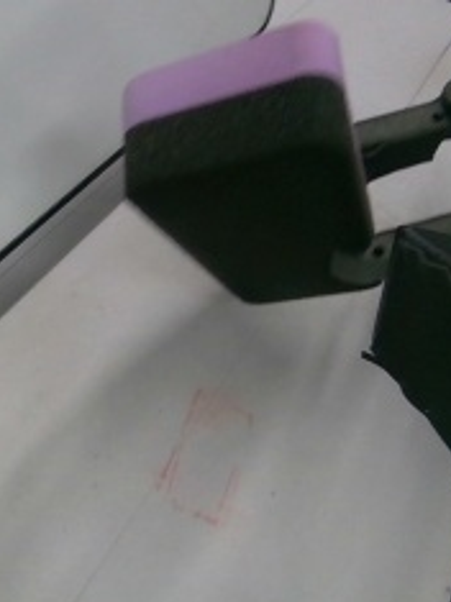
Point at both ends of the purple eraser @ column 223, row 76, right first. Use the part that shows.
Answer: column 337, row 42 and column 119, row 108
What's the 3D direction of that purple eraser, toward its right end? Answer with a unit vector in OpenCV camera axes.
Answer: (0.95, -0.11, -0.30)
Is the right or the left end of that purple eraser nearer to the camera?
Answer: the right end
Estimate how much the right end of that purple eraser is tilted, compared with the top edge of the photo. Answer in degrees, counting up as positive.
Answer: 17
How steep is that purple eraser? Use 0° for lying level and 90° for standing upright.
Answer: 41 degrees
